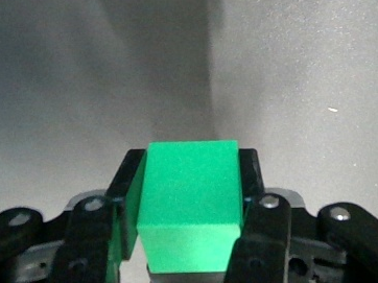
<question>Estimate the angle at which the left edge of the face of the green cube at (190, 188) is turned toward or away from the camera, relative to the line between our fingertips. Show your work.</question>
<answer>Normal (right, down, forward): x=-0.07, y=-0.60, z=-0.80
Line between the fingertips: x=1.00, y=-0.01, z=-0.08
Result: 0 degrees</answer>
